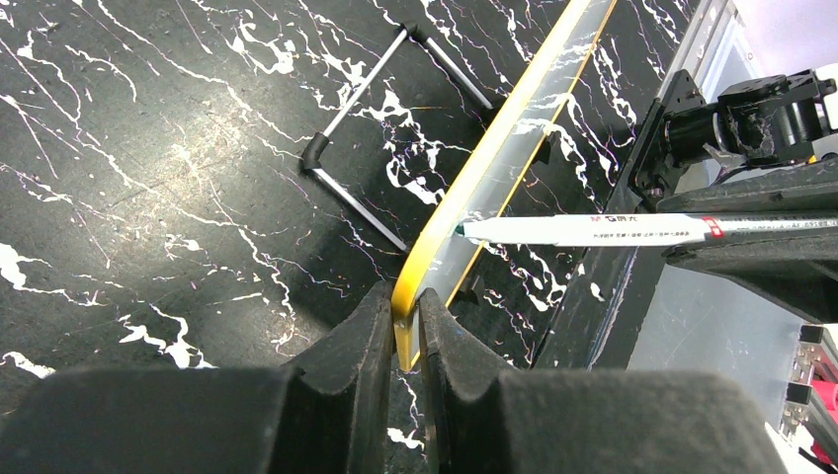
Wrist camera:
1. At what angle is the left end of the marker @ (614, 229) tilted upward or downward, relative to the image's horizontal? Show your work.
Ends: left (455, 233); right (837, 224)
Result: Downward by 1°.
